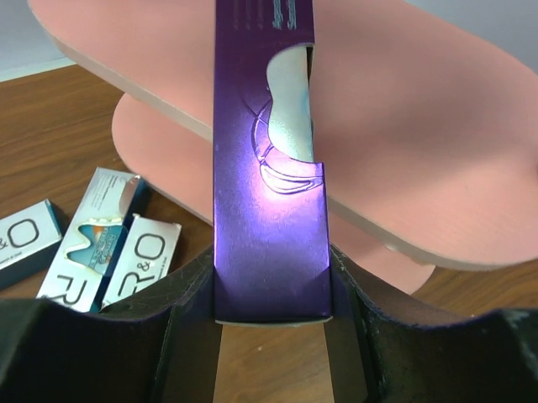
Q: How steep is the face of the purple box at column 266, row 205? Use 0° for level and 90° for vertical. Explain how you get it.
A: Normal (right, down, forward): (-0.03, -0.21, -0.98)
Up: (0.09, -0.40, -0.91)
Result: 14 degrees
